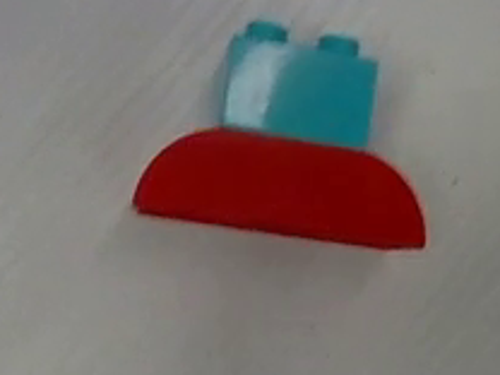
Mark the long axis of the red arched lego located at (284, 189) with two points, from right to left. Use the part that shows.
(429, 214) and (139, 164)
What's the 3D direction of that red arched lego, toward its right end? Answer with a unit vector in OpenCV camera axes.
(0.98, 0.16, 0.09)
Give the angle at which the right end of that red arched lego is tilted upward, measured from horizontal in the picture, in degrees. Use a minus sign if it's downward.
-10
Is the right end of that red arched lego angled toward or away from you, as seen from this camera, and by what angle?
7° away.
